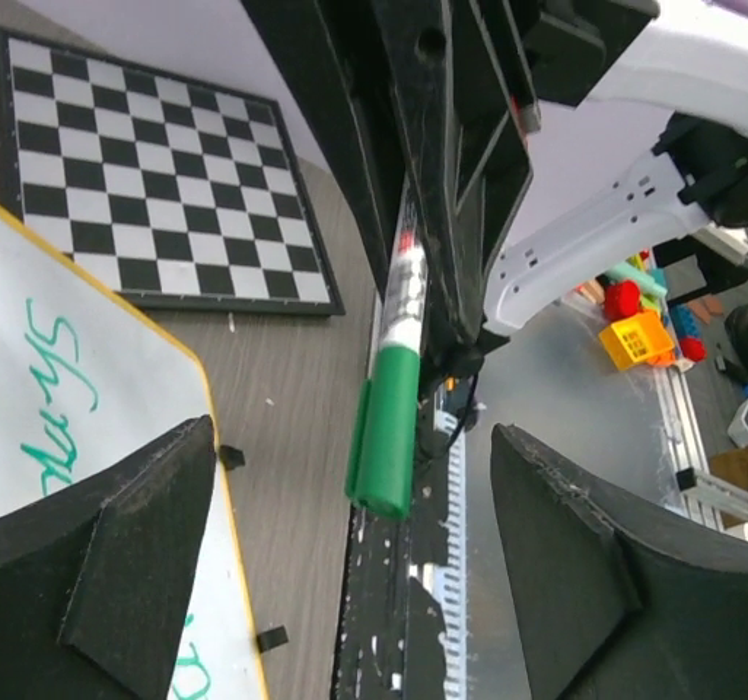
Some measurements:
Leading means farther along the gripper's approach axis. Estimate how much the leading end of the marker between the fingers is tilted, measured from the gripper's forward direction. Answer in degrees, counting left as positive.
-8
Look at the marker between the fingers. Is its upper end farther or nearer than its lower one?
Farther.
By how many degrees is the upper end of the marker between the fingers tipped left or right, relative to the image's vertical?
8° right.
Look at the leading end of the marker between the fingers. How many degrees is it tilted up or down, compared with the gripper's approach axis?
1° up.
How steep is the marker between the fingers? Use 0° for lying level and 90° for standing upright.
0°.
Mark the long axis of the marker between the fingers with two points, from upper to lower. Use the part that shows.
(418, 187) and (374, 515)
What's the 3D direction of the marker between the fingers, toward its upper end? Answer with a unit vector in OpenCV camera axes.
[0.13, -0.77, 0.63]
